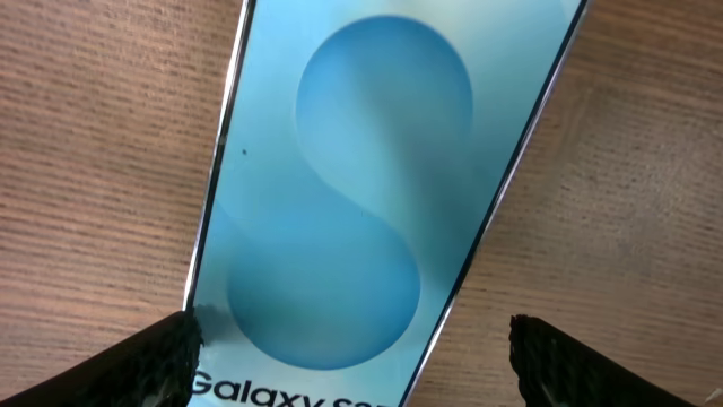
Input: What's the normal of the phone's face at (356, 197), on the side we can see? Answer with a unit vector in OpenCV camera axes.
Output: (0.08, 0.31, -0.95)
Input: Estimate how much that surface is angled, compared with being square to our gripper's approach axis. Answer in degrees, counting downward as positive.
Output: -8
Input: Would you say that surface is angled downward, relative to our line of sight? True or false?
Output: true
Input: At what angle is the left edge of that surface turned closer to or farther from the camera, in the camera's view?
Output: closer to the camera by 4°
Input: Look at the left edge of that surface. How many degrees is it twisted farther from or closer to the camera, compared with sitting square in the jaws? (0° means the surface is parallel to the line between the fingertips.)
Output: closer to the camera by 5°
